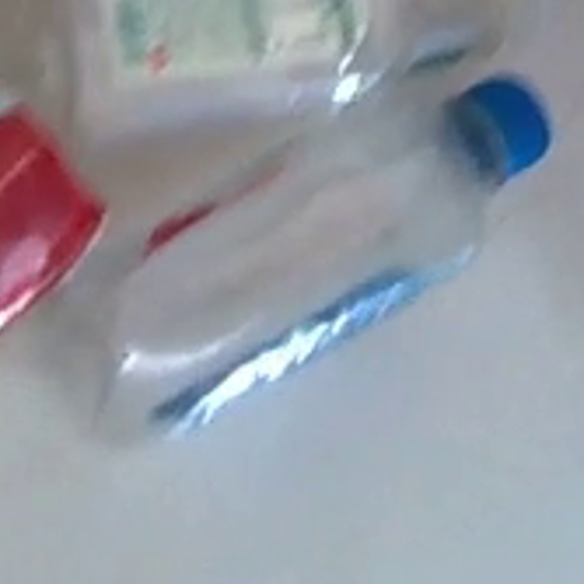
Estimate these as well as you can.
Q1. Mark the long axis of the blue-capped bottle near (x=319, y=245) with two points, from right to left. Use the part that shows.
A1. (x=534, y=92) and (x=93, y=404)

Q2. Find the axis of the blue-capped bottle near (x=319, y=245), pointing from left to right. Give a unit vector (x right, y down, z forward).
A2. (0.74, -0.52, 0.42)

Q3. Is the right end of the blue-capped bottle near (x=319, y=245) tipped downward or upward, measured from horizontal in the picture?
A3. Upward.

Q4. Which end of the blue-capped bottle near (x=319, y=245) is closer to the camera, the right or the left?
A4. The left end.

